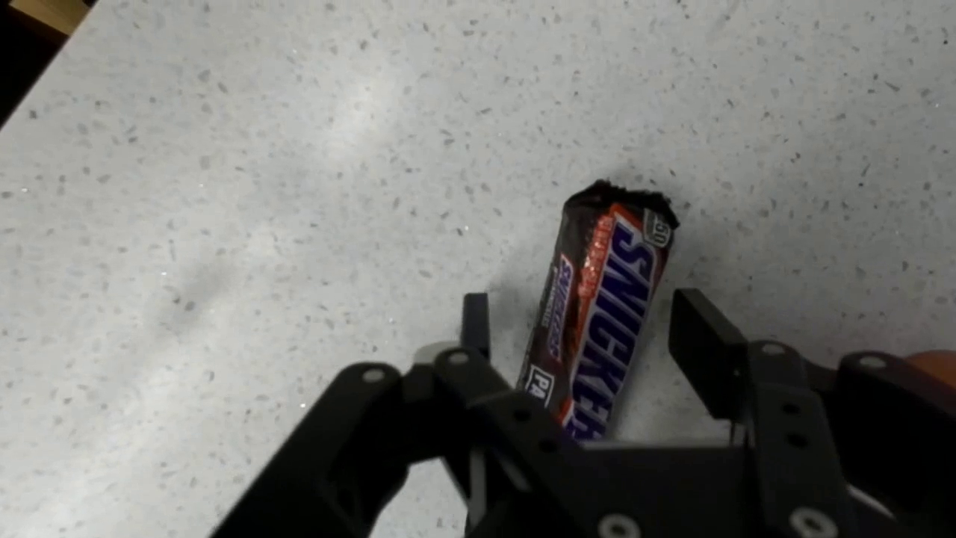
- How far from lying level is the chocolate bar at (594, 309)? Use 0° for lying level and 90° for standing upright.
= 2 degrees
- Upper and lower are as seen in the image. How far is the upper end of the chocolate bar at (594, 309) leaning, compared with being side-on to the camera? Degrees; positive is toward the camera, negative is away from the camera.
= 0
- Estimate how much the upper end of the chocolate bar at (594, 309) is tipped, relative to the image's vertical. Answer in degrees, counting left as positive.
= -17
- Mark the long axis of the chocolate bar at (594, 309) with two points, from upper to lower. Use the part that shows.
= (631, 186) and (557, 433)
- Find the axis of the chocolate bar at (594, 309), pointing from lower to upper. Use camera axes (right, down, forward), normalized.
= (0.29, -0.96, 0.01)
